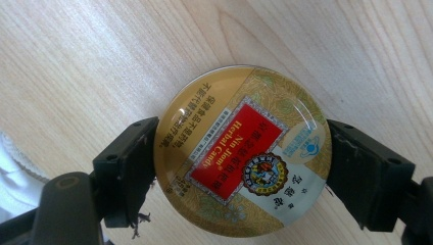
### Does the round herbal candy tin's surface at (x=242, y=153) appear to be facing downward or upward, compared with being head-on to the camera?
downward

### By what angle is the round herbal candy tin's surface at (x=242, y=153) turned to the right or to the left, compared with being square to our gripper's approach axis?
to the left by 1 deg

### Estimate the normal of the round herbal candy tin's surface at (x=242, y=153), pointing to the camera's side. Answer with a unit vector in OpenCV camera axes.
(-0.02, 0.16, -0.99)

